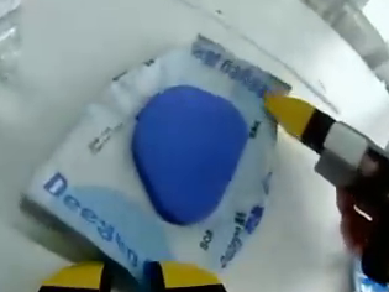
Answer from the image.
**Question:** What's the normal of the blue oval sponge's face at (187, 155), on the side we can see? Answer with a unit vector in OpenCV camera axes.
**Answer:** x=0.49, y=-0.45, z=-0.75

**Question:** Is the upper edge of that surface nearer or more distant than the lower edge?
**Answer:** More distant

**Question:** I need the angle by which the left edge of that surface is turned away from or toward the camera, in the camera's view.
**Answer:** 31 degrees toward the camera

